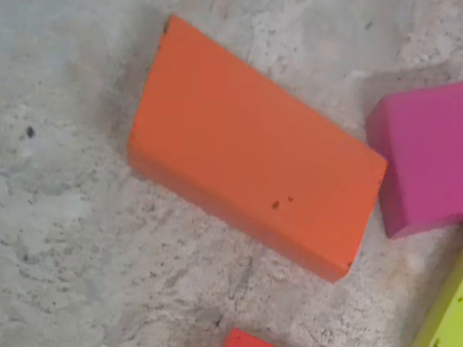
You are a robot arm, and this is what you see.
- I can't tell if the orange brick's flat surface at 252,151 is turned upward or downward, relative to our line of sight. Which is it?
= Upward
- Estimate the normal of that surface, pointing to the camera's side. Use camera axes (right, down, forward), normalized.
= [0.16, -0.31, -0.94]
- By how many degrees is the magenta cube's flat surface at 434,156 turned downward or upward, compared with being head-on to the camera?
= 20° upward
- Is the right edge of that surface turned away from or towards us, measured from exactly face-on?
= Away from us
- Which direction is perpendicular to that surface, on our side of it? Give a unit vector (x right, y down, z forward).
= [0.15, -0.31, -0.94]
